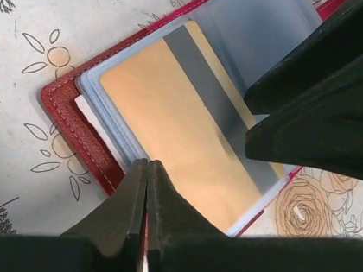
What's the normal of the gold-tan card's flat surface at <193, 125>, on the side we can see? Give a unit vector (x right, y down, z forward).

[0.45, -0.10, -0.89]

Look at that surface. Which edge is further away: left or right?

The right edge.

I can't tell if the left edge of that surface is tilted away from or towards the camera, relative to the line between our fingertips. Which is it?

Towards.

